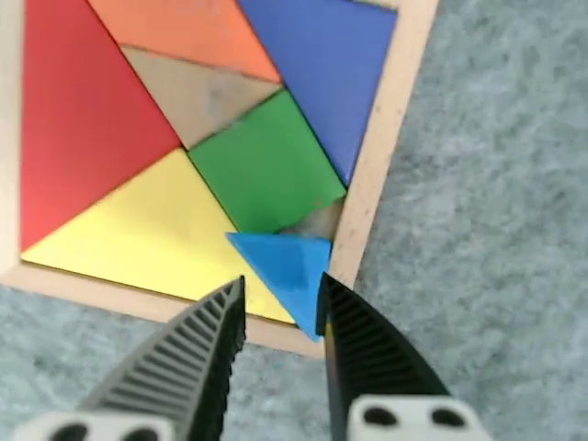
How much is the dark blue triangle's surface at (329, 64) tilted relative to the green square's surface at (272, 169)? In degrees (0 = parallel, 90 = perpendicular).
1 degree
